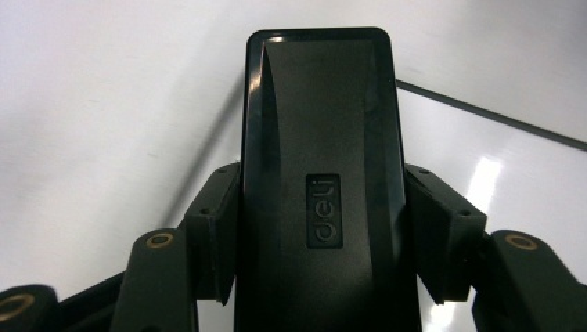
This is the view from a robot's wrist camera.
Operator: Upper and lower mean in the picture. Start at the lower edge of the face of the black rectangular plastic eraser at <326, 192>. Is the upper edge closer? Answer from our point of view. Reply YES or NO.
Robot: NO
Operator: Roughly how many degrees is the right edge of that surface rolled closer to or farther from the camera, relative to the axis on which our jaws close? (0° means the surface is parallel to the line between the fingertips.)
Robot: Closer by 2 degrees
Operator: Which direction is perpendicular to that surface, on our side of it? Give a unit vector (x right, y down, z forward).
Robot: x=-0.03, y=-0.24, z=-0.97
